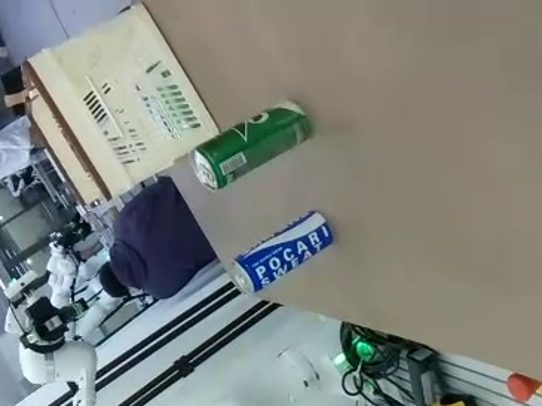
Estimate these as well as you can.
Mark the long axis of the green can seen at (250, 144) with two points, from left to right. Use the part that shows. (196, 176) and (305, 114)
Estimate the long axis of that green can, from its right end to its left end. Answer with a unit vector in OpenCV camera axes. [-0.80, 0.50, -0.34]
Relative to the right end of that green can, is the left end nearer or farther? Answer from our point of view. nearer
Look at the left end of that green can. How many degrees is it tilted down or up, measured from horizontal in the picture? 30 deg down
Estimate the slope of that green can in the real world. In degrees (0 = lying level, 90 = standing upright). 87 deg
